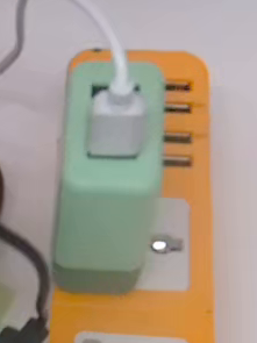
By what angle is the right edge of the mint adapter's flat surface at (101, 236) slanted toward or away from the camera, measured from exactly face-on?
toward by 4°
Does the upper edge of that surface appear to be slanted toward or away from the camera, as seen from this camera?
toward
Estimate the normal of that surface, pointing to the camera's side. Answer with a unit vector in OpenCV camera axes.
x=-0.03, y=0.75, z=-0.66
